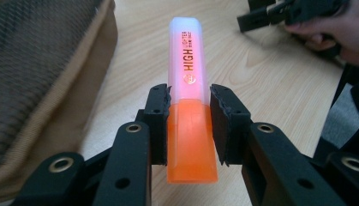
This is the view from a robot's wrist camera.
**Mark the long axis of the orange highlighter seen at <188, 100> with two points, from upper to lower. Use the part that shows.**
<183, 16> and <194, 182>

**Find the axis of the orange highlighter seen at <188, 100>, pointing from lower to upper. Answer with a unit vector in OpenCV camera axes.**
x=-0.04, y=-0.90, z=0.44

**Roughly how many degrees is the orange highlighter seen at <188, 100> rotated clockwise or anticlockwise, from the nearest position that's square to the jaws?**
anticlockwise by 3°

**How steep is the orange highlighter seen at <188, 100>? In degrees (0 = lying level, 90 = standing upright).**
10°

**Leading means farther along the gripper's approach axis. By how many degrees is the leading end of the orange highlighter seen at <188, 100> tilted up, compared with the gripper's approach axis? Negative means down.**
46

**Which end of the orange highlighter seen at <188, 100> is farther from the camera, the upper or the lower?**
upper

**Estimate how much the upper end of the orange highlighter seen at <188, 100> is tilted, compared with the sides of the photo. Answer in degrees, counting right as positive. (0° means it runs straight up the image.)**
-4

